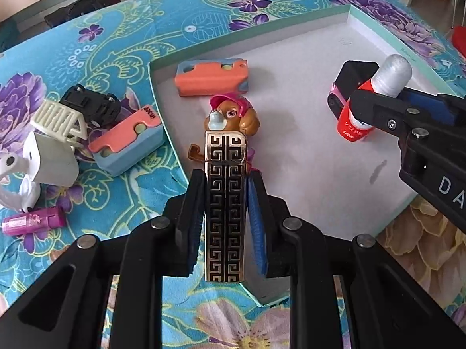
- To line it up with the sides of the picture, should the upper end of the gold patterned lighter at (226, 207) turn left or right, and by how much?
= turn it 1 degree left
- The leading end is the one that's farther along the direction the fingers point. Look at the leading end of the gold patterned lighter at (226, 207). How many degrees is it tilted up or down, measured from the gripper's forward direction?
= 54 degrees up
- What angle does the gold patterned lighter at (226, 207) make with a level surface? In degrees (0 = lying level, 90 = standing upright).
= 15 degrees
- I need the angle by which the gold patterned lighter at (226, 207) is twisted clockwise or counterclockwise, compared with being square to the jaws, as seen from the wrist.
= 1 degree clockwise
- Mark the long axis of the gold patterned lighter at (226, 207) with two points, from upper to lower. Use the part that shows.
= (227, 130) and (224, 282)
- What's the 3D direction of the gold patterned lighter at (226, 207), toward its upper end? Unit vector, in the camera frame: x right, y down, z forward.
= (0.01, -0.99, 0.11)
